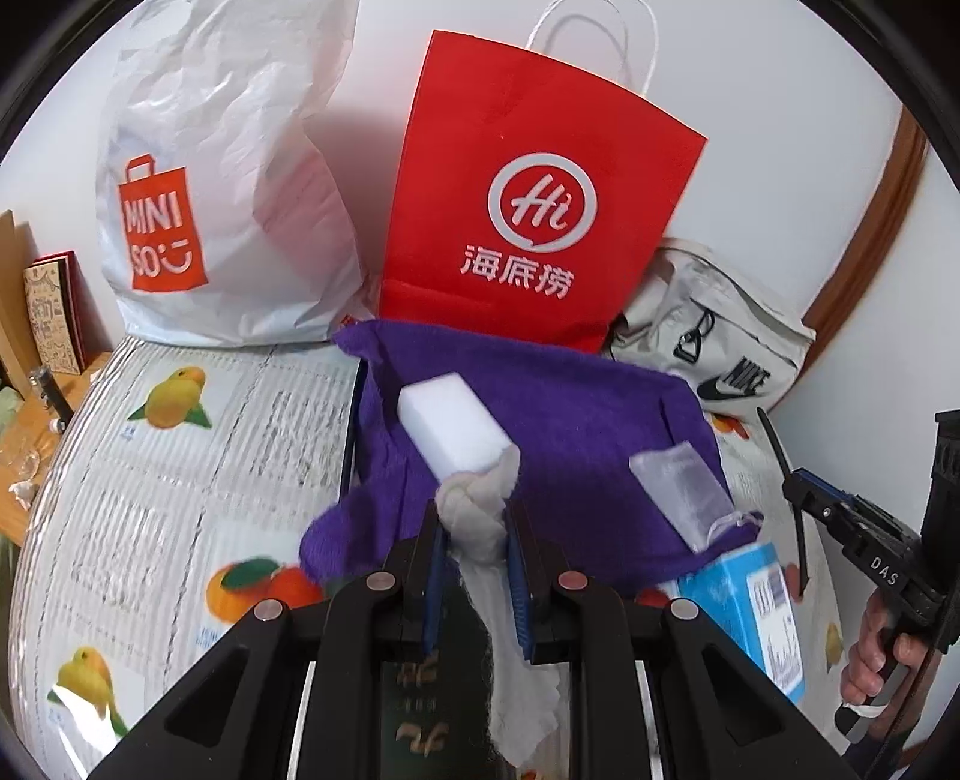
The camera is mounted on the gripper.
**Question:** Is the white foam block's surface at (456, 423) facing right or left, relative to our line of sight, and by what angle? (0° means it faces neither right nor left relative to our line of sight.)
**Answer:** 17° right

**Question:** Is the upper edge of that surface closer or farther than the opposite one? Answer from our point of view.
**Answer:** farther

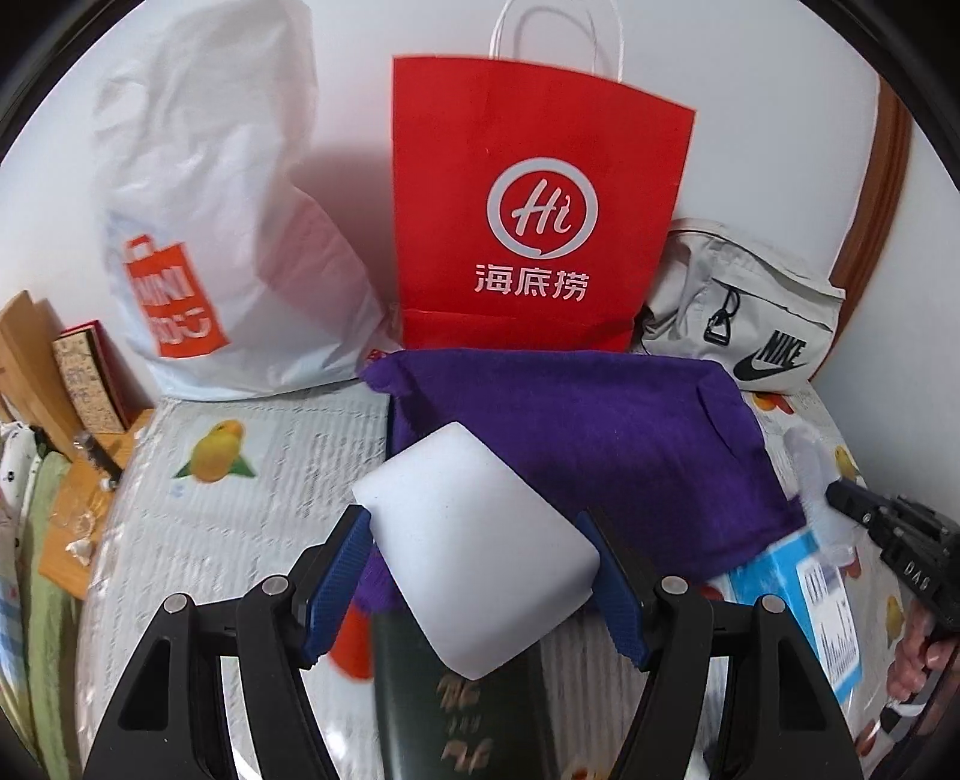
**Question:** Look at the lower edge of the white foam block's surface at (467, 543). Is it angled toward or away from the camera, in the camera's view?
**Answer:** toward

